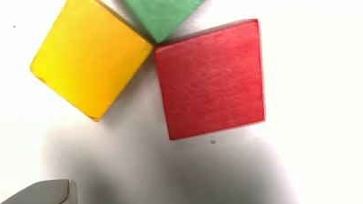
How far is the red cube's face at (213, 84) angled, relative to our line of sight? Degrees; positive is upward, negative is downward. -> -6
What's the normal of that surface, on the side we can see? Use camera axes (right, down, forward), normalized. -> x=0.04, y=0.15, z=-0.99
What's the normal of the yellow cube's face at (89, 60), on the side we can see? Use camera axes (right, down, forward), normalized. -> x=0.08, y=0.18, z=-0.98
